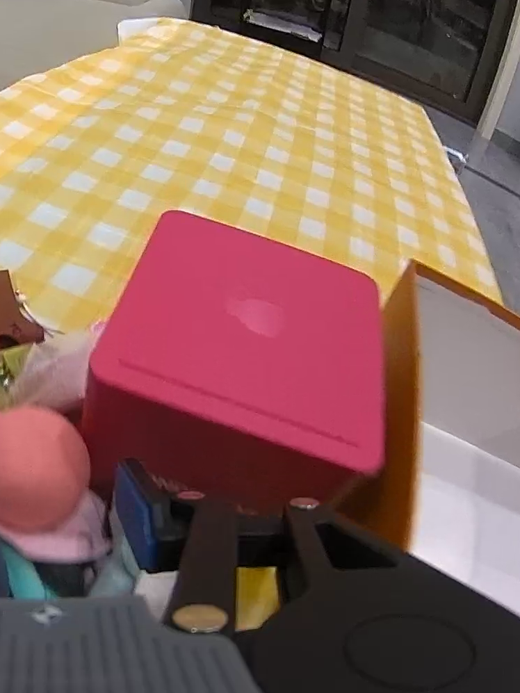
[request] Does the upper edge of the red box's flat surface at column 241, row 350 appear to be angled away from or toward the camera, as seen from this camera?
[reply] Away.
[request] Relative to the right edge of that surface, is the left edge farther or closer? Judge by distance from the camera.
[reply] Closer.
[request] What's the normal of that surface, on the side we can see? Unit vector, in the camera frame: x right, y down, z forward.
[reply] (0.30, -0.64, -0.71)
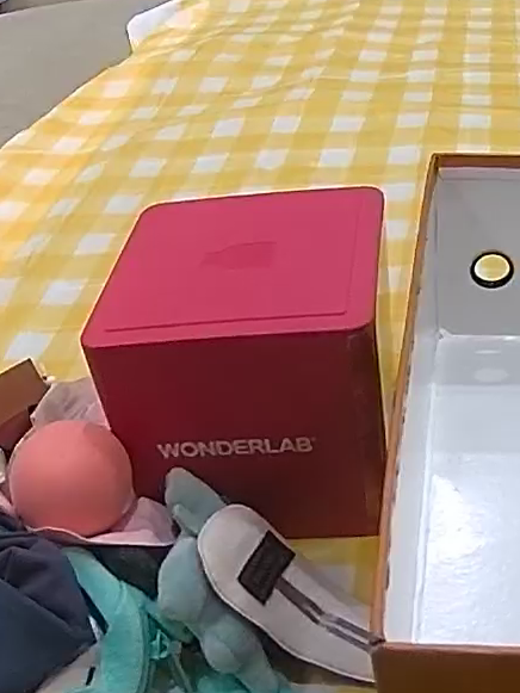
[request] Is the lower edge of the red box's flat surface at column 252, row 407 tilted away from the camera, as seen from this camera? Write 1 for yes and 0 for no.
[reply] 1
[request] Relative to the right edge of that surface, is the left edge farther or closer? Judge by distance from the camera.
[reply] Farther.
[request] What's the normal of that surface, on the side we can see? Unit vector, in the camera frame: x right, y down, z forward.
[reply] (-0.14, 0.59, -0.79)
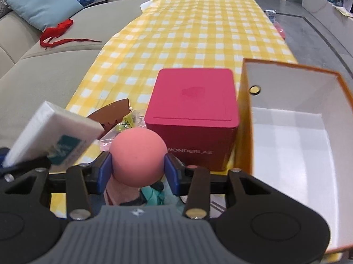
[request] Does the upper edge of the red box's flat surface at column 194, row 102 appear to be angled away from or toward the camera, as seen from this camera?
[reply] Away.
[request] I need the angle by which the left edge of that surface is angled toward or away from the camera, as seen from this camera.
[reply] 3 degrees away.
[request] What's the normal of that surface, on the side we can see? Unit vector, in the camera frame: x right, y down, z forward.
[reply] (-0.09, -0.59, -0.80)
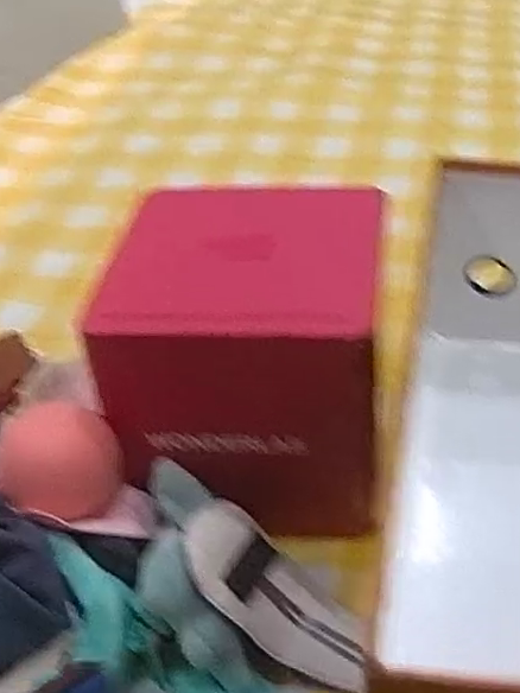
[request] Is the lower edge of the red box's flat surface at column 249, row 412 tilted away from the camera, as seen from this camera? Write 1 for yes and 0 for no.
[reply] 1
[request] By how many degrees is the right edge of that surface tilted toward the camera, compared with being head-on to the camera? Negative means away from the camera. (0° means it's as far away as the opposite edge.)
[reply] 12
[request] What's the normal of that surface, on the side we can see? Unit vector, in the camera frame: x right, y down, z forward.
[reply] (-0.15, 0.61, -0.78)
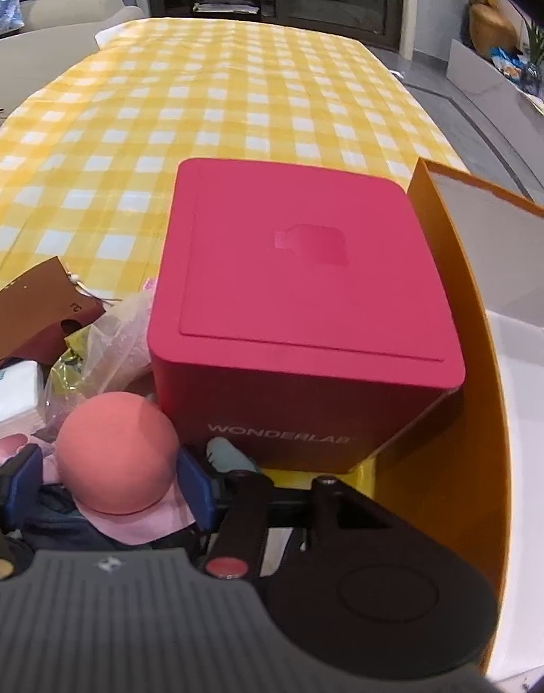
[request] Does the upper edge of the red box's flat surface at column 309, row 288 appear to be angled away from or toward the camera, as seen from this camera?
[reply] Away.
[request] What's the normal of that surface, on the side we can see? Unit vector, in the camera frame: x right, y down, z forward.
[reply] (0.15, -0.51, -0.85)
